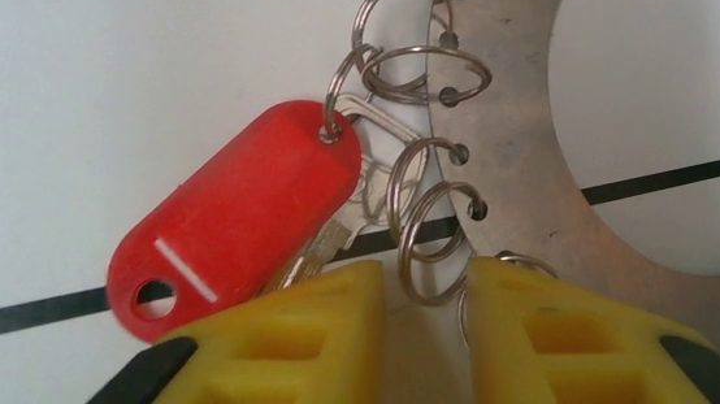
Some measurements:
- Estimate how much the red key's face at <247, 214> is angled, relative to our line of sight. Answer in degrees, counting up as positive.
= 0
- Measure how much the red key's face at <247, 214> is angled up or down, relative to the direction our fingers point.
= 39 deg up.
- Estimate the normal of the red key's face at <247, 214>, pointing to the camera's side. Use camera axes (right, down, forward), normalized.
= [0.13, -0.02, -0.99]
